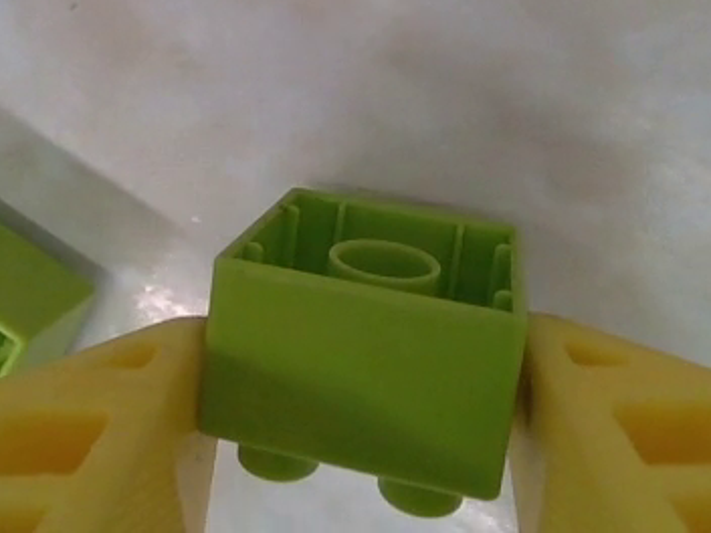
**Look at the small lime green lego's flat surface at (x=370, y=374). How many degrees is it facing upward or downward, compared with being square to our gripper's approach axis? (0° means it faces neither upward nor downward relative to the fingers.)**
22 deg up

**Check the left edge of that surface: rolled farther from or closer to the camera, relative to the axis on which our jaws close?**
farther

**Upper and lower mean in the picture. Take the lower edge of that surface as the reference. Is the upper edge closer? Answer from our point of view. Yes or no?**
yes

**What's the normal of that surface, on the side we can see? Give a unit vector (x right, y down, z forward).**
(-0.15, 0.32, -0.94)

